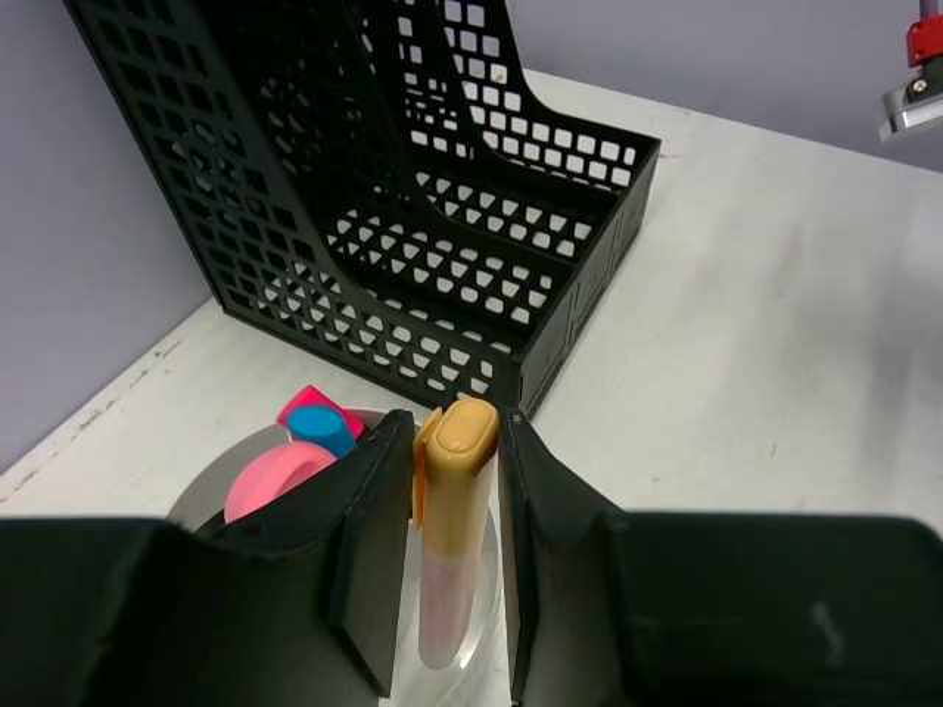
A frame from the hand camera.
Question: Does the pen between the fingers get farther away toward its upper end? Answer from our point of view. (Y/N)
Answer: N

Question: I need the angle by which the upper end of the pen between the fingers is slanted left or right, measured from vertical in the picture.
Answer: 6 deg right

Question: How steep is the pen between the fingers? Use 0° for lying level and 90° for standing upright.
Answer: 78 deg

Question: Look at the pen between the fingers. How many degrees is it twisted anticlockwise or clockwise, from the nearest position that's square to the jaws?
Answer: 6 deg clockwise

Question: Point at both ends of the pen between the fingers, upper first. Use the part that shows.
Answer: (467, 398) and (438, 669)

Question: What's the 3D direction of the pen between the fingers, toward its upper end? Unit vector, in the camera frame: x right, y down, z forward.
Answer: [0.08, -0.77, -0.64]

